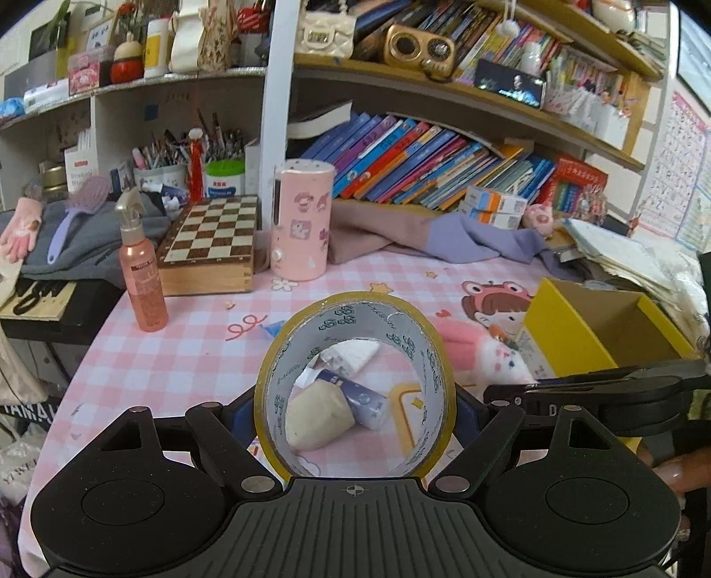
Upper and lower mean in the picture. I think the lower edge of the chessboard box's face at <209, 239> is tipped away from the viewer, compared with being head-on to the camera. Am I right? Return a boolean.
False
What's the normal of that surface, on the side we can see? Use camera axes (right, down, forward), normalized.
(0.11, -0.83, -0.55)
